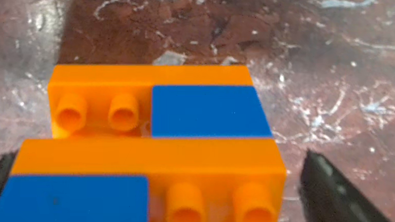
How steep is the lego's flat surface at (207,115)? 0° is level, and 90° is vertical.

82 degrees

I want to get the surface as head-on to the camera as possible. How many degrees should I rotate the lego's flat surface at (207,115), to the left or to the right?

Turn it 11 degrees left

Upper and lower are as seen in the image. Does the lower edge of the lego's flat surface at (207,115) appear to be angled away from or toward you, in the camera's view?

Toward

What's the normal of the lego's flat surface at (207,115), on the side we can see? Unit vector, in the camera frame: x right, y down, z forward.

[0.13, -0.65, -0.75]

